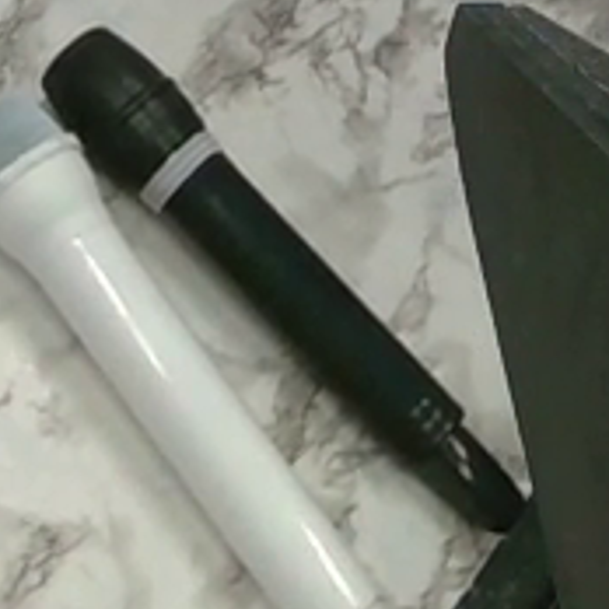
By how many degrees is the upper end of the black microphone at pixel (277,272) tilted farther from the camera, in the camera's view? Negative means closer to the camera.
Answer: -1
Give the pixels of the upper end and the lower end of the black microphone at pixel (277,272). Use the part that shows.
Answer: (64,50) and (515,520)
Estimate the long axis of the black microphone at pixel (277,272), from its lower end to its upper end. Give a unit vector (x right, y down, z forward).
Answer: x=-0.70, y=-0.71, z=-0.04
